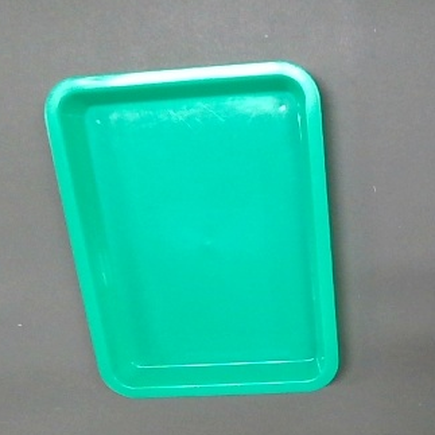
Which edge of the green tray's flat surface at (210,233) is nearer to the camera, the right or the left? right
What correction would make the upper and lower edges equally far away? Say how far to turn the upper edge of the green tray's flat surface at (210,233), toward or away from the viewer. turn it away from the viewer by 11°
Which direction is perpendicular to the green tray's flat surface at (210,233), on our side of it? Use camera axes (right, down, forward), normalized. x=-0.26, y=0.16, z=-0.95
